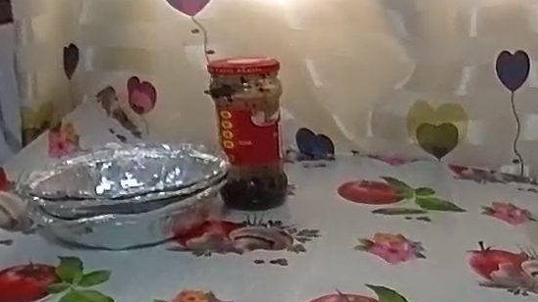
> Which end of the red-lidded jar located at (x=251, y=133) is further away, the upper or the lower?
Lower
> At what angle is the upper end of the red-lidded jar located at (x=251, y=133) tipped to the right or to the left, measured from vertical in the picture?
8 degrees left
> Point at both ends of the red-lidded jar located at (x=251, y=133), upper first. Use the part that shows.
(x=240, y=57) and (x=260, y=210)
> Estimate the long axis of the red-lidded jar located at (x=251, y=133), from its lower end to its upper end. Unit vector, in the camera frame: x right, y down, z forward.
x=-0.09, y=-0.96, z=-0.25
